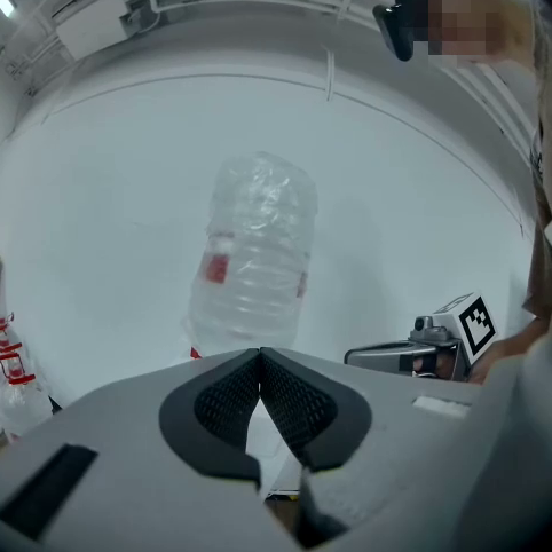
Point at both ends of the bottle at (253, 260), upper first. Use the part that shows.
(274, 155) and (233, 365)

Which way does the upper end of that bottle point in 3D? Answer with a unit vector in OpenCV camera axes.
x=0.19, y=-0.98, z=-0.05

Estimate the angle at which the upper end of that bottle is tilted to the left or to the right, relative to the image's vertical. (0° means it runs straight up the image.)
right by 11 degrees

